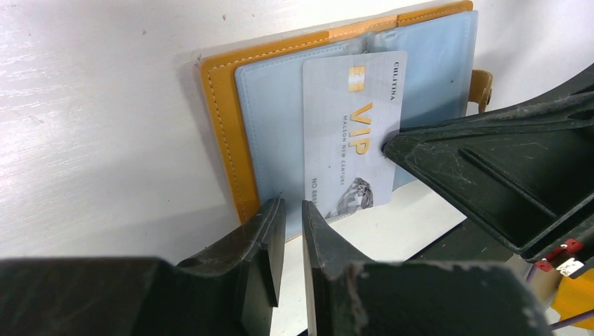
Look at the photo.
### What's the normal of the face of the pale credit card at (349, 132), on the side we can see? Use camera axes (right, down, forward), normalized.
x=0.39, y=0.41, z=-0.83

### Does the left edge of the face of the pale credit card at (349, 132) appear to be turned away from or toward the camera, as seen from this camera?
toward the camera

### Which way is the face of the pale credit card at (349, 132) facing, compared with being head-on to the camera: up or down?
down

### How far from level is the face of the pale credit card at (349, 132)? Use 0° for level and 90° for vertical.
8 deg

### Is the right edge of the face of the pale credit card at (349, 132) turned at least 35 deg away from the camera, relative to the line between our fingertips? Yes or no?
no

